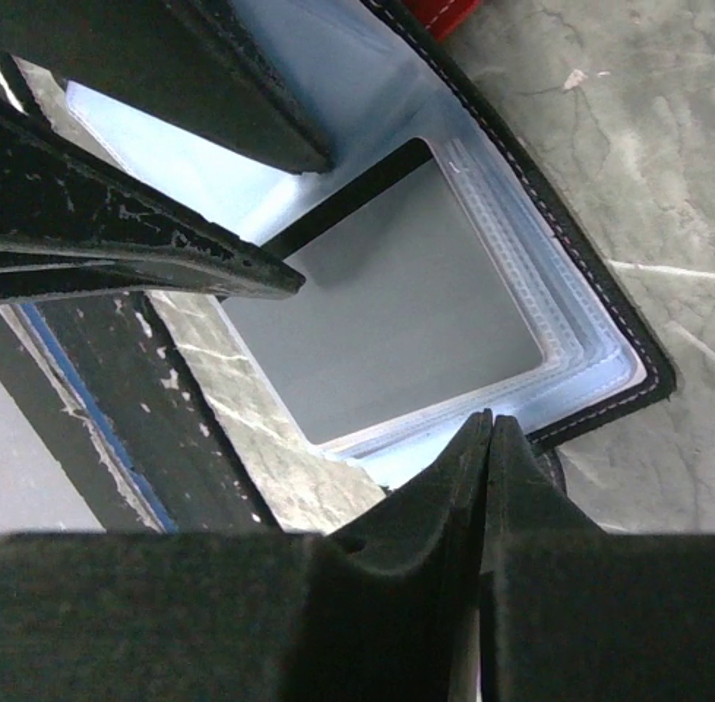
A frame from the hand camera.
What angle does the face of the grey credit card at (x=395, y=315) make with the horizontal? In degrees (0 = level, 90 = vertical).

4°

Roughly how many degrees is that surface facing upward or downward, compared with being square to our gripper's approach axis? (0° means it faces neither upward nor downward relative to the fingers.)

23° upward

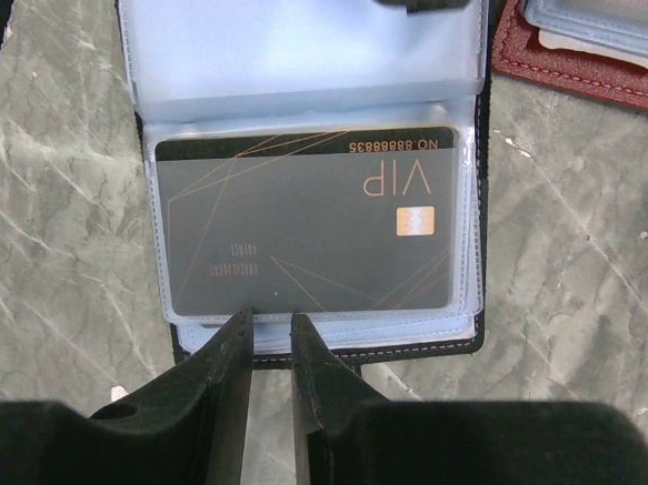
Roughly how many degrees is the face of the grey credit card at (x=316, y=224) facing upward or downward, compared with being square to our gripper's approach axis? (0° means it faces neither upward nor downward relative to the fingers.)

33° upward

